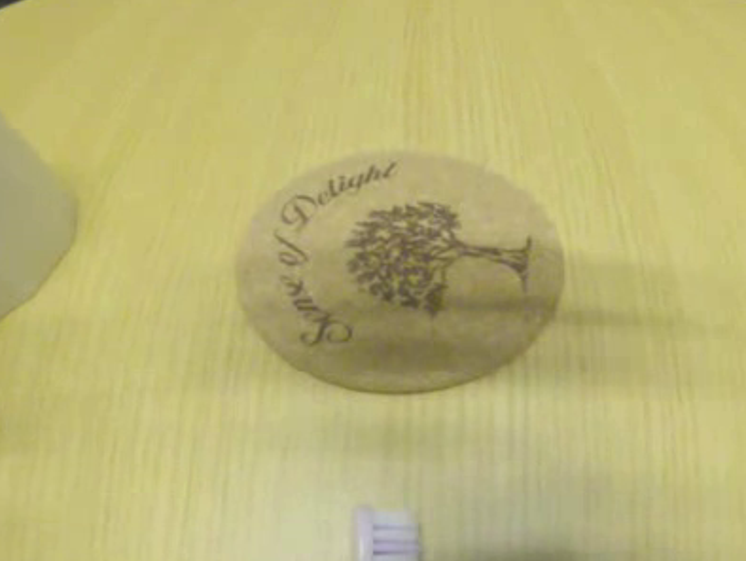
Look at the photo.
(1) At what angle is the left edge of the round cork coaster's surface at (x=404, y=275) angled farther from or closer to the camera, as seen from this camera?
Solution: 2 deg farther
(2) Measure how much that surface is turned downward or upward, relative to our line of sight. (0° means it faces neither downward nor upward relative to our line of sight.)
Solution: 33 deg up
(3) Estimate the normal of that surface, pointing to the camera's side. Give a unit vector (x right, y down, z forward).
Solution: (-0.07, -0.53, -0.84)
